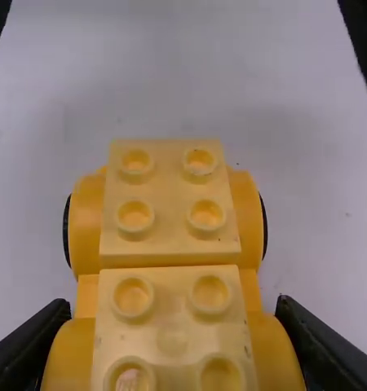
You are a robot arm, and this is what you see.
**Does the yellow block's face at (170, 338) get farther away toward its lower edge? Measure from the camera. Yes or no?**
No

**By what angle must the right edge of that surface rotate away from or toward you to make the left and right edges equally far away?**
Turn it 1° toward me

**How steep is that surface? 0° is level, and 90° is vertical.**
1°

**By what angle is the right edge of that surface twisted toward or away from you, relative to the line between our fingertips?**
2° away from me

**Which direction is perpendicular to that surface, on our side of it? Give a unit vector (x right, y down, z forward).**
x=0.05, y=-0.56, z=-0.83

